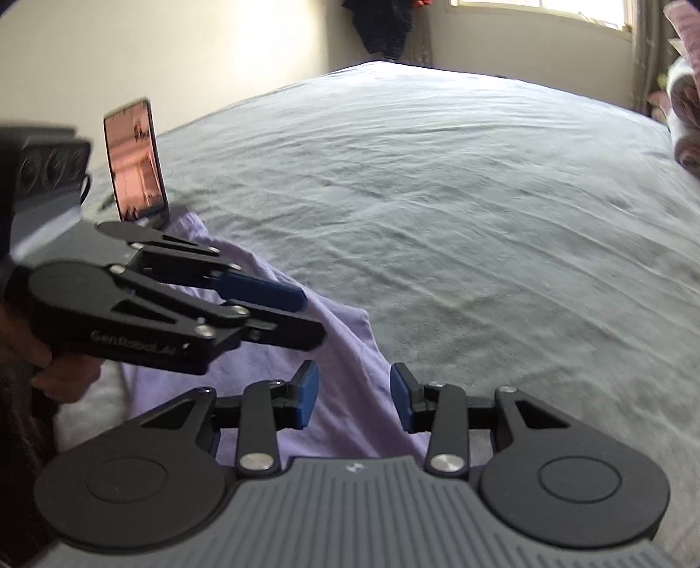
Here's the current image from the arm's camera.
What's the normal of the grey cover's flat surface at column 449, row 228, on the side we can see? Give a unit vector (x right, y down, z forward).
x=-0.12, y=-0.73, z=-0.68

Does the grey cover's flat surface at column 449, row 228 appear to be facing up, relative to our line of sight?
Yes.

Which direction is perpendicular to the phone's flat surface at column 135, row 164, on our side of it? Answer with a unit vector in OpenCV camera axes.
x=0.20, y=0.30, z=-0.93

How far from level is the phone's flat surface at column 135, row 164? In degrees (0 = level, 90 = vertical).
67 deg.

